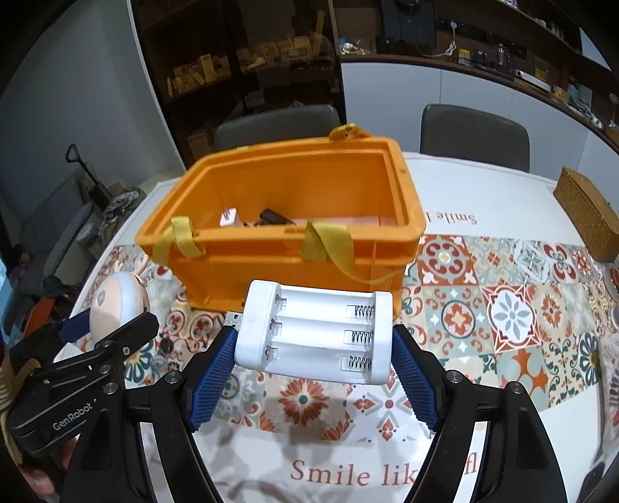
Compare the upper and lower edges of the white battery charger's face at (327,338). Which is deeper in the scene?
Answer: The upper edge.
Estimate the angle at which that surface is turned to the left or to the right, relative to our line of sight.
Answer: 0 degrees.
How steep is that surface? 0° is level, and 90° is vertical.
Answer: 13 degrees.
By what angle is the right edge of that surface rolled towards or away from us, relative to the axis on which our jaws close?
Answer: Towards us by 4 degrees.
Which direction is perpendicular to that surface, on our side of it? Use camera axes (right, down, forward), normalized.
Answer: [-0.07, -0.50, -0.86]
